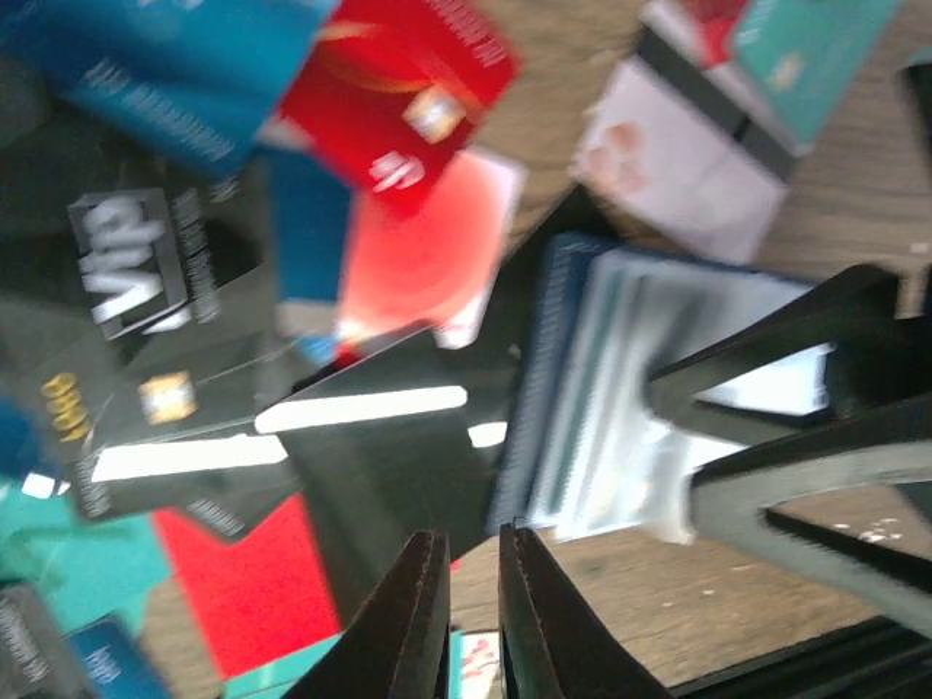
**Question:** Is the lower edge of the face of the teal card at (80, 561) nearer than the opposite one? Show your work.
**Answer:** Normal (right, down, forward): [0.38, 0.36, -0.85]
Result: No

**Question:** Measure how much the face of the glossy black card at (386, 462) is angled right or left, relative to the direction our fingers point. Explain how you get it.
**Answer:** Normal (right, down, forward): [0.42, 0.32, -0.85]
Fingers: [0.01, -0.41, 0.91]
Result: Right by 26°

